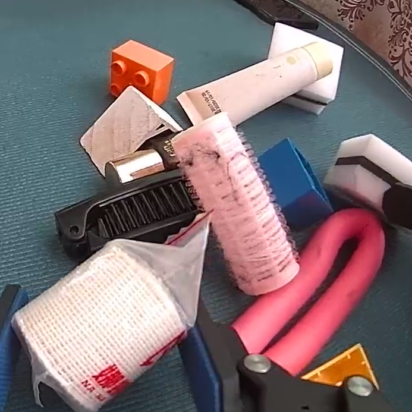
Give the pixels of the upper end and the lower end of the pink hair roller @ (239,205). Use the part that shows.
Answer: (198,122) and (274,289)
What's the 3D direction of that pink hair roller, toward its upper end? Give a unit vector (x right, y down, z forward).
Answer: [-0.43, -0.89, -0.15]
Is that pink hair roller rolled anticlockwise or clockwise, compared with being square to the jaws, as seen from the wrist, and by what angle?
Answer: 28 degrees anticlockwise
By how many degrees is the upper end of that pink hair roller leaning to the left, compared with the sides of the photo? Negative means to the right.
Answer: 24
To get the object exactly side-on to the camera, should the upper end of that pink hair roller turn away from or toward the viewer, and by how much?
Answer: turn it 12 degrees away from the viewer
